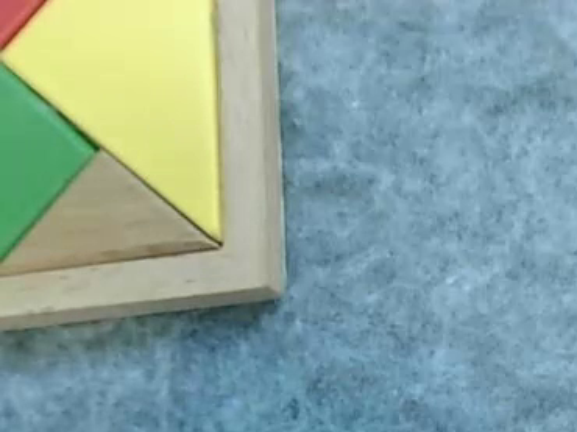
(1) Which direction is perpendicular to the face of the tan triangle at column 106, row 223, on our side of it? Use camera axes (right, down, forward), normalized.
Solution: x=-0.37, y=-0.33, z=-0.87
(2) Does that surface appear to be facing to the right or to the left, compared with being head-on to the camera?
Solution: to the left
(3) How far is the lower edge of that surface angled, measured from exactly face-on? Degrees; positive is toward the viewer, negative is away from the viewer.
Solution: 21
